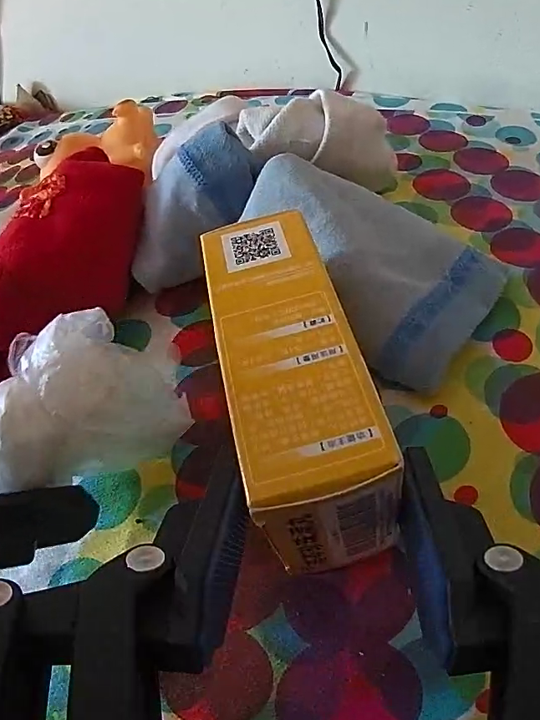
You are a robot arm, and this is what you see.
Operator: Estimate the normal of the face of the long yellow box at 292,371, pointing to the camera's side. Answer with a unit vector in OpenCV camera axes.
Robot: [-0.17, -0.61, -0.77]
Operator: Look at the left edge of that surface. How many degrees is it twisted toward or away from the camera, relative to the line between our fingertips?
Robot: away by 6°
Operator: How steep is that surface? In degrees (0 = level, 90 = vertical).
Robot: 2°
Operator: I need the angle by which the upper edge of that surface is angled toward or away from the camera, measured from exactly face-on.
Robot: away by 37°
